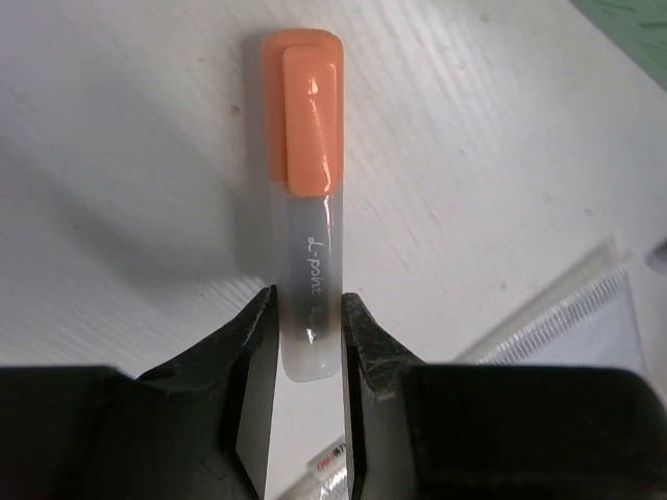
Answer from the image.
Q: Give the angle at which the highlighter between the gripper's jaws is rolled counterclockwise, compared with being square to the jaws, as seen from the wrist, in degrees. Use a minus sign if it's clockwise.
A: 0
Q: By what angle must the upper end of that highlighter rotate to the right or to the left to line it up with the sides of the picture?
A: Turn it right by 1 deg
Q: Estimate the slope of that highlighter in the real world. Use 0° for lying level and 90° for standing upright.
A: 0 deg
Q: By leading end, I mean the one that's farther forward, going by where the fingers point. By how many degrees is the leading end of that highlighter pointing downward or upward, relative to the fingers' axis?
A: Up by 66 deg
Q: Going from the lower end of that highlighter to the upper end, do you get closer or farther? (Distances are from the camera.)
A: Closer
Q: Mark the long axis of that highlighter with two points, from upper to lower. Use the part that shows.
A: (301, 29) and (309, 380)
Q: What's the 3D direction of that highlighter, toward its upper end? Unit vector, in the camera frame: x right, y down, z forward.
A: [0.01, -0.89, -0.45]
